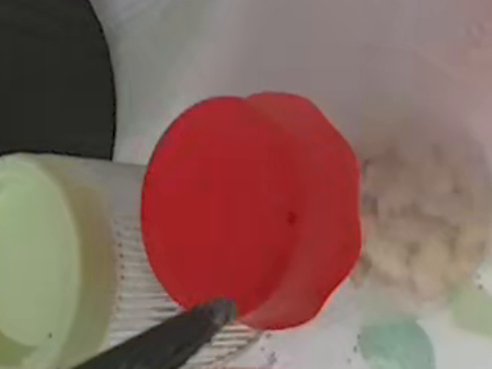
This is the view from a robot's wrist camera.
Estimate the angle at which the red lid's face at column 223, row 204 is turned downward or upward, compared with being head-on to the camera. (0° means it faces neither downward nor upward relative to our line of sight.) 1 deg upward.
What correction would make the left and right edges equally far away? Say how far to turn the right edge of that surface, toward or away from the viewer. Turn it 36 deg away from the viewer.
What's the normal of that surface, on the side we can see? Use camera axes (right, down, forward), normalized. (-0.57, -0.03, -0.82)
